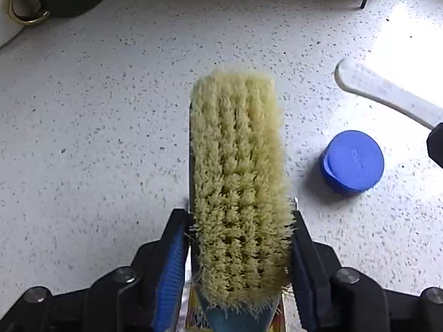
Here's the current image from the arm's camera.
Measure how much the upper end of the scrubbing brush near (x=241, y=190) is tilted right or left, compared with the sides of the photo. 2 degrees left
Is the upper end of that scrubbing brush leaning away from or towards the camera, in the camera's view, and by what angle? 7 degrees away
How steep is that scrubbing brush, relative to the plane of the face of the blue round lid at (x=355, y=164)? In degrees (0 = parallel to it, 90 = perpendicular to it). 8 degrees
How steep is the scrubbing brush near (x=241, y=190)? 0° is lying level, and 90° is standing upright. 8 degrees
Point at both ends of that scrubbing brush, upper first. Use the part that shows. (x=236, y=68) and (x=246, y=312)
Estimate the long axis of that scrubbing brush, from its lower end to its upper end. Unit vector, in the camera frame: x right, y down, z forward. (-0.03, -0.98, 0.18)
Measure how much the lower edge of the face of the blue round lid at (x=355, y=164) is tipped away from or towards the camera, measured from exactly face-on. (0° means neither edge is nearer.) 20 degrees towards
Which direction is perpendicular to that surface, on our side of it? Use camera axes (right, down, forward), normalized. (-0.03, -0.31, -0.95)
